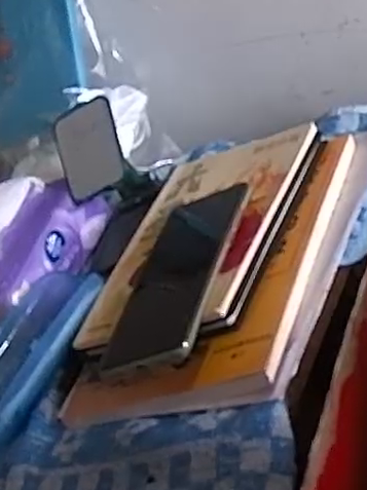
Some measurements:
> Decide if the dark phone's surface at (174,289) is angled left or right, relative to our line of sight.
left
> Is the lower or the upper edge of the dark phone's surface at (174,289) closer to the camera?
lower
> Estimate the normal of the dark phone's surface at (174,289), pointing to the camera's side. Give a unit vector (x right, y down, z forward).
x=-0.50, y=-0.74, z=-0.46
